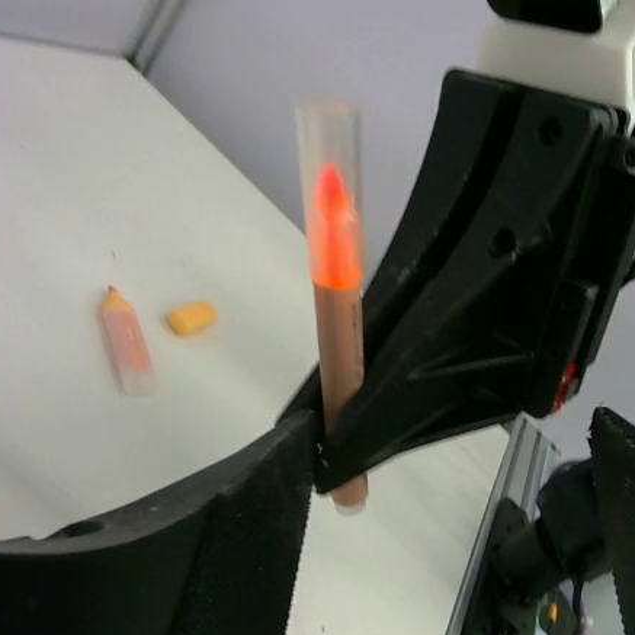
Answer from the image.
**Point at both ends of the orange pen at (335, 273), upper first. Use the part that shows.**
(325, 103) and (345, 430)

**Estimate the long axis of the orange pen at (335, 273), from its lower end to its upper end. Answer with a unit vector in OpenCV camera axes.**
x=-0.07, y=-0.88, z=-0.47

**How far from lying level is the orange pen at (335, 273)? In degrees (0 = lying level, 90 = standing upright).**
52 degrees

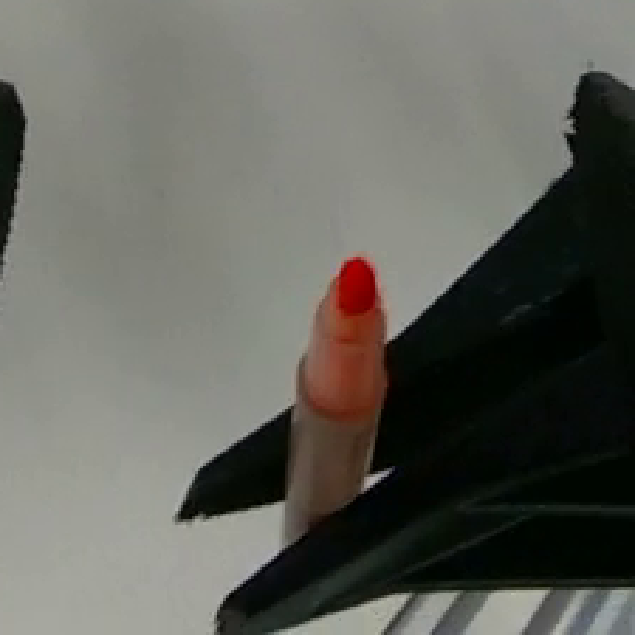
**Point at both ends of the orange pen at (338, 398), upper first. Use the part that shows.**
(369, 259) and (304, 548)

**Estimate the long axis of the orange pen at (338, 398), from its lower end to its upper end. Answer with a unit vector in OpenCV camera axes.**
x=0.11, y=-0.56, z=-0.82

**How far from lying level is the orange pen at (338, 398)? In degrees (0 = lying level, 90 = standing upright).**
49 degrees

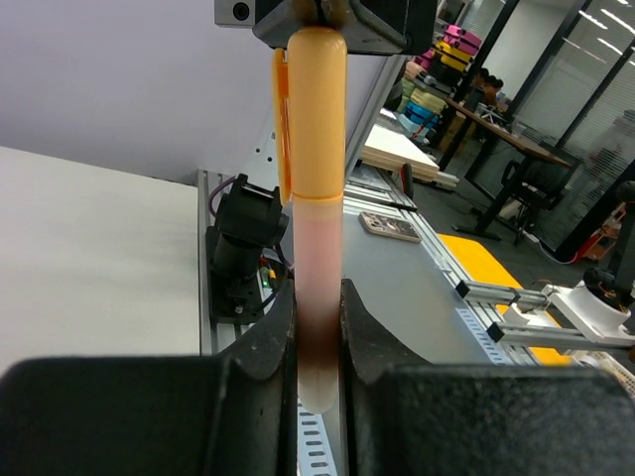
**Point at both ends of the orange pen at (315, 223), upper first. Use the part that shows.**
(302, 27) and (327, 411)

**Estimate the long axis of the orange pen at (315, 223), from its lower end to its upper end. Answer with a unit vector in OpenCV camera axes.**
x=-0.06, y=-0.94, z=-0.32

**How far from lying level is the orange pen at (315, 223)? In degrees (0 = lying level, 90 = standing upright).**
62 degrees

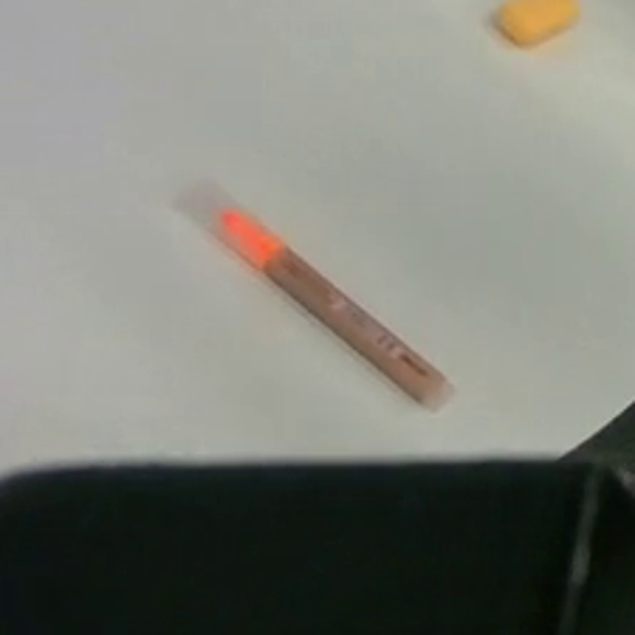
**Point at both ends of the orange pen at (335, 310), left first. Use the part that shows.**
(221, 215) and (444, 399)

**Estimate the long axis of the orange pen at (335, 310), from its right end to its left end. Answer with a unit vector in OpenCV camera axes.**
x=-0.70, y=-0.64, z=0.32

